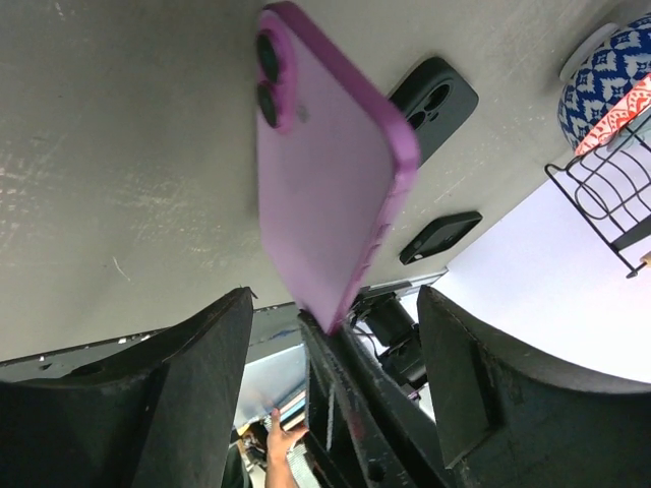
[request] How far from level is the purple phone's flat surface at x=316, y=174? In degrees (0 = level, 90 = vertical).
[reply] 89°.
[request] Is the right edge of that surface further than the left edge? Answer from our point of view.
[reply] No.
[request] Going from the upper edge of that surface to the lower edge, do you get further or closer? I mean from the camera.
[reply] Further.
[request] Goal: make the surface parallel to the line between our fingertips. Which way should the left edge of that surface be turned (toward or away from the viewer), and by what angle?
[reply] Turn it 55° toward the viewer.
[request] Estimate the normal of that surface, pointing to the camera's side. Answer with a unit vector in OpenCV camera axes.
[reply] x=-0.83, y=0.43, z=-0.36
